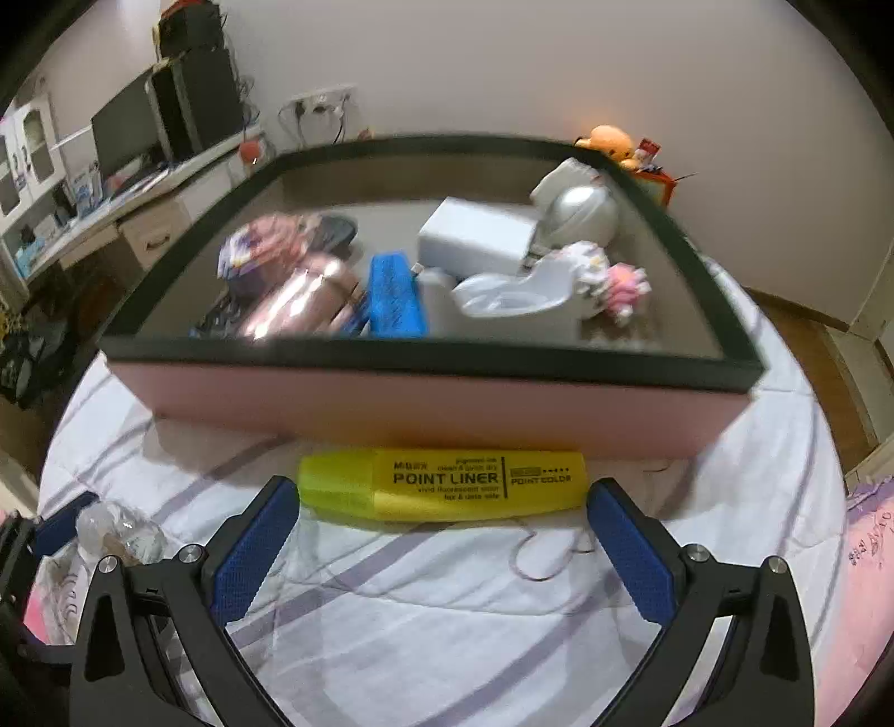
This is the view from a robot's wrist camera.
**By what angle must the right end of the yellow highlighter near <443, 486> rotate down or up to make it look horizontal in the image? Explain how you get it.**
Ends: right <588, 476>; left <297, 484>
Result: Turn it down by 1°

